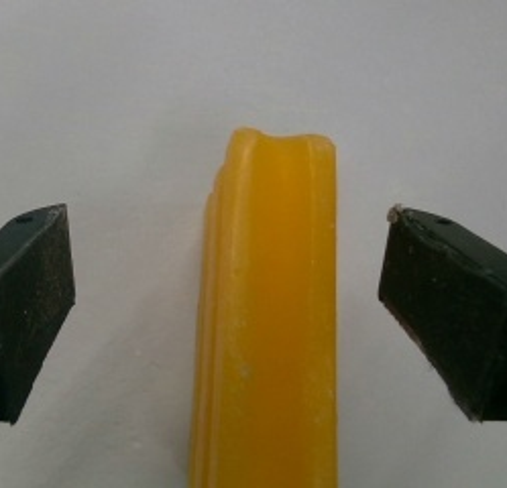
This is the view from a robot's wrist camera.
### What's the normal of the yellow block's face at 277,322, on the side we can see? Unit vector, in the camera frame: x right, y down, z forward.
x=0.16, y=-0.24, z=-0.96

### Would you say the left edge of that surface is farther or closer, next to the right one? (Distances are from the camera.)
Closer.

